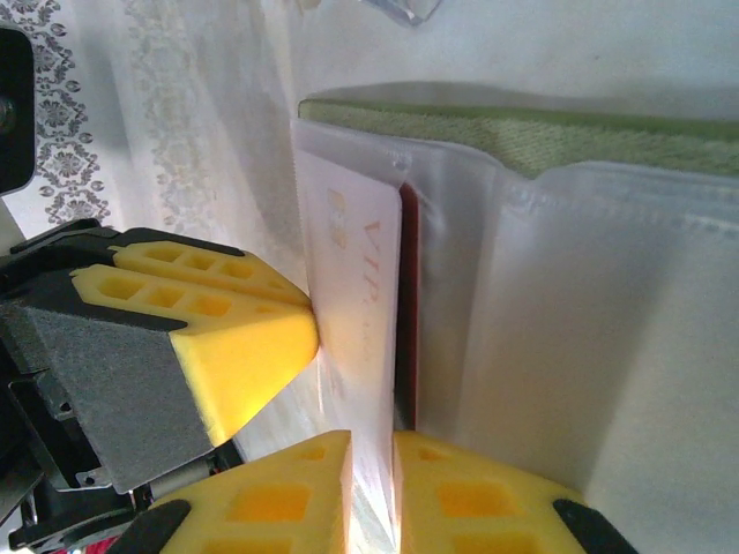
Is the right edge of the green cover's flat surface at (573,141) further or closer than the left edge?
Closer.
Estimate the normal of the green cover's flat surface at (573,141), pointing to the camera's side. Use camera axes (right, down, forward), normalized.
[-0.84, 0.20, -0.51]
